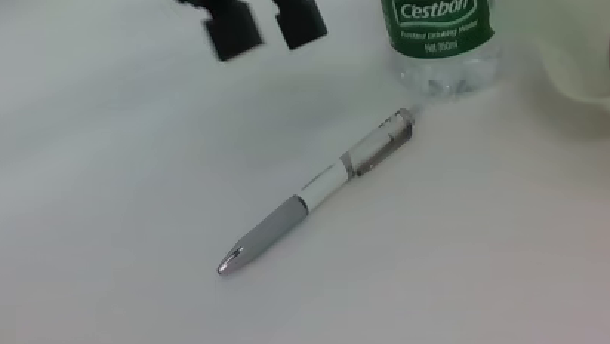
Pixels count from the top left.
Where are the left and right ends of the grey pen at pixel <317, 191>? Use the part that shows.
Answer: <218, 271> and <417, 112>
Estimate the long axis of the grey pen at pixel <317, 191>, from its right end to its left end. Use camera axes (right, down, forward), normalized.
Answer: (-0.71, 0.56, -0.42)
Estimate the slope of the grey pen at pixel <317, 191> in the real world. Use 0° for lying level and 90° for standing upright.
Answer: 0°
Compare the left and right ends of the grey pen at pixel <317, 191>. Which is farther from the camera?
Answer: the right end
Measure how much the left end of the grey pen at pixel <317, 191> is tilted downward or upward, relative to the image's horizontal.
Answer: 39° downward
